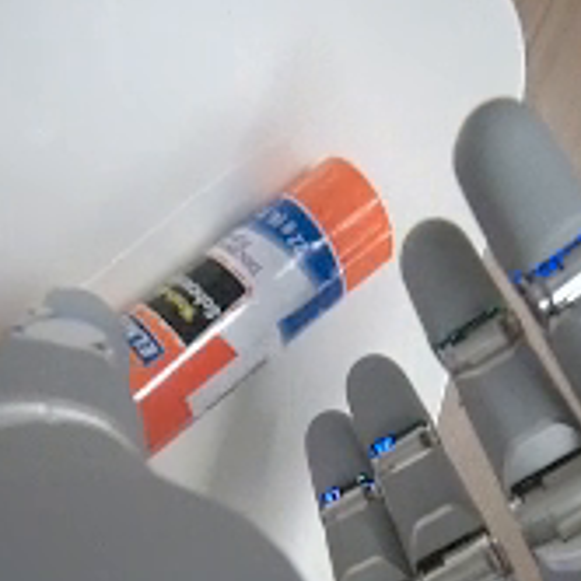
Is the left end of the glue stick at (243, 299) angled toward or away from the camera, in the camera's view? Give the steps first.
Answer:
Ends: left (123, 414); right (367, 181)
Axis, right to left (right, down, forward): x=-0.67, y=0.58, z=-0.46
Result: toward the camera
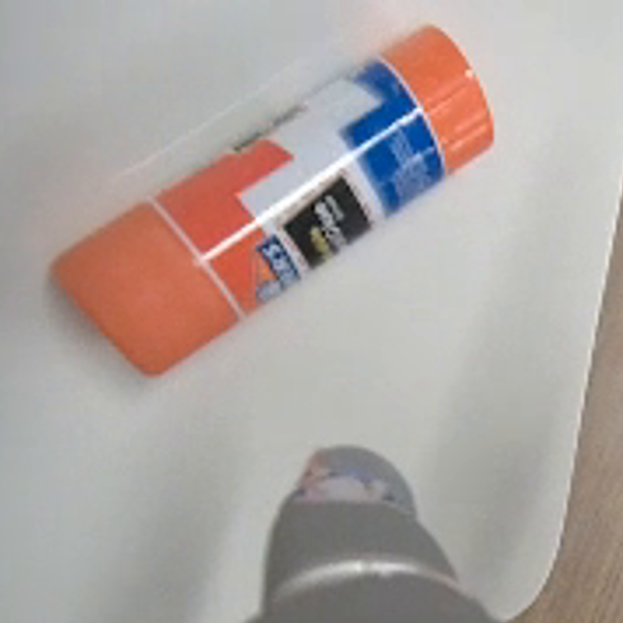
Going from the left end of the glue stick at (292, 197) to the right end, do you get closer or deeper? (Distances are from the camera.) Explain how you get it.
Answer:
Ends: right (471, 68); left (103, 332)
Axis, left to right (right, down, forward): x=0.79, y=-0.61, z=0.12
Result: deeper
